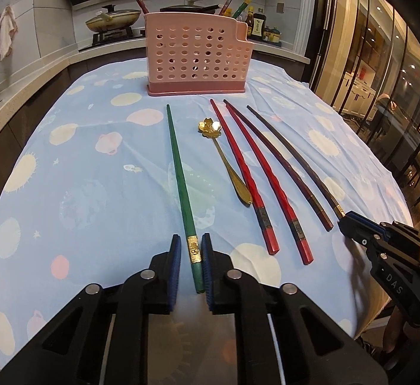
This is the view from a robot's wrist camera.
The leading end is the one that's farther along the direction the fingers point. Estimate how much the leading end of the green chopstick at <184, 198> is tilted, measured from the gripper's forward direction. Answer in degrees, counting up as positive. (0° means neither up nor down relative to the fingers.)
38

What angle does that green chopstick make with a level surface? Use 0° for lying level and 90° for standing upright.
1 degree

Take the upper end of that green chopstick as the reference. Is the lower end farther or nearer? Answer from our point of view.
nearer

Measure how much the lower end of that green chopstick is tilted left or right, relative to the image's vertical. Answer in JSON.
{"direction": "right", "degrees": 10}

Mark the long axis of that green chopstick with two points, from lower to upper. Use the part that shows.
<202, 292> and <167, 104>

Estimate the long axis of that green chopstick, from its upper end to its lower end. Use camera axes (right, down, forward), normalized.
(0.23, 0.79, -0.56)

